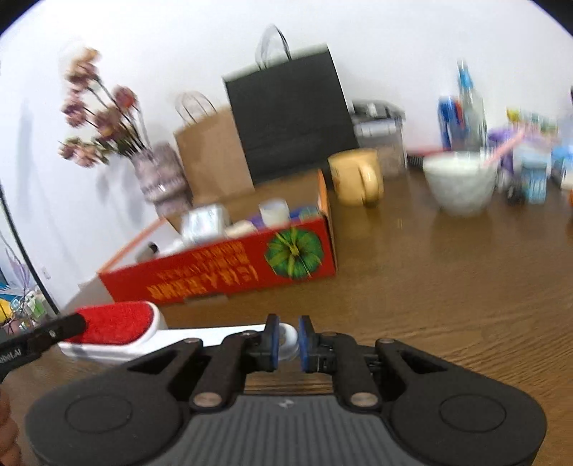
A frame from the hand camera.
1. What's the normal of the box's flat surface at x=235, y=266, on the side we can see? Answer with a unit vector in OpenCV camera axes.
x=-0.08, y=0.45, z=-0.89
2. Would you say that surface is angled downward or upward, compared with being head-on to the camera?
Down.
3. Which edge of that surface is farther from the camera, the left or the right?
Left.
